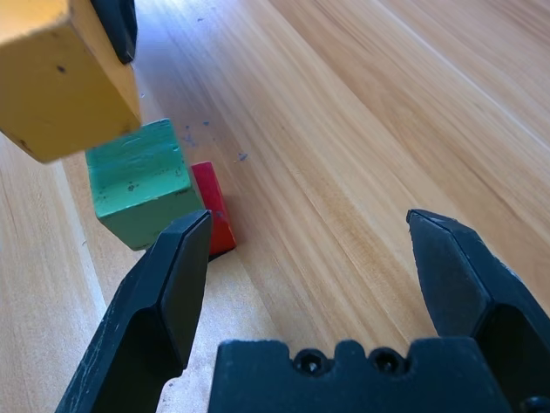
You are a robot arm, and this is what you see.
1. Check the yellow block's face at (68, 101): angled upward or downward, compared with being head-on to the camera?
down
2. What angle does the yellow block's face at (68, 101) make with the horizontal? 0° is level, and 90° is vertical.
86 degrees
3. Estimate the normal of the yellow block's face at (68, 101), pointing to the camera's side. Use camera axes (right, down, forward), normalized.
[0.38, 0.78, -0.50]
